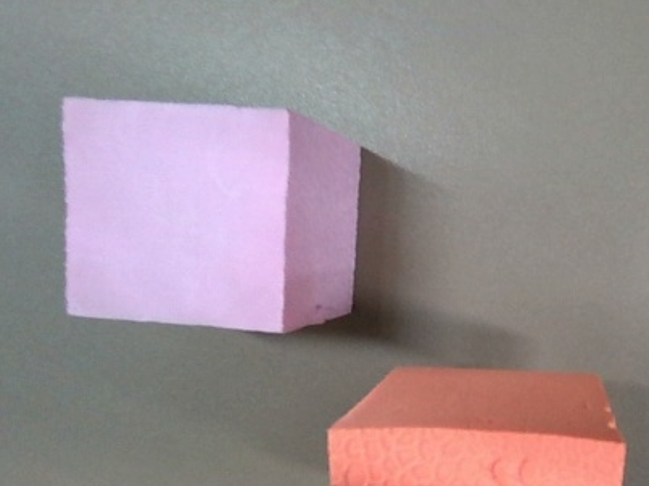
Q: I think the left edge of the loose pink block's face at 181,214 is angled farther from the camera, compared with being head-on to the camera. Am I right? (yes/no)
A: Yes
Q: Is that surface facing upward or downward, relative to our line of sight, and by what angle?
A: Upward by 2 degrees
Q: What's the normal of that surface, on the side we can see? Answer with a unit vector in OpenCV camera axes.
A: x=-0.34, y=0.00, z=-0.94
